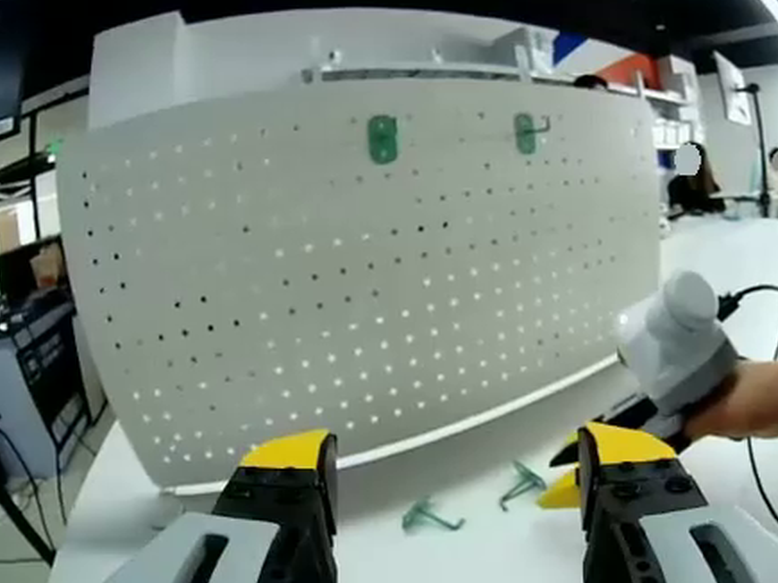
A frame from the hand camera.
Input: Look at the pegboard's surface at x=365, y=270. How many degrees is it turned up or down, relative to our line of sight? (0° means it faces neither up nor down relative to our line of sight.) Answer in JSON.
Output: {"direction": "down", "degrees": 10}
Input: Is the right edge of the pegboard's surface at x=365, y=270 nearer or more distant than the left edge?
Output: More distant.
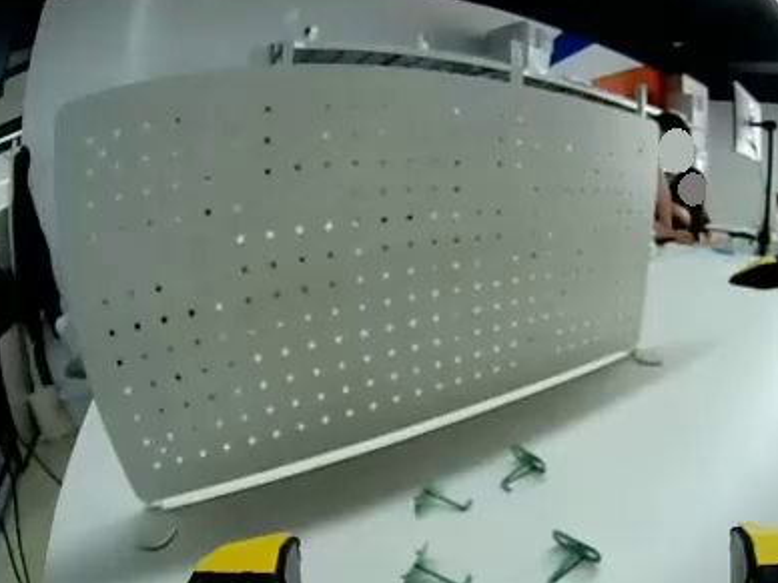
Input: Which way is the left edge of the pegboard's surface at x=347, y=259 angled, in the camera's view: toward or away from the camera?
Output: Toward.
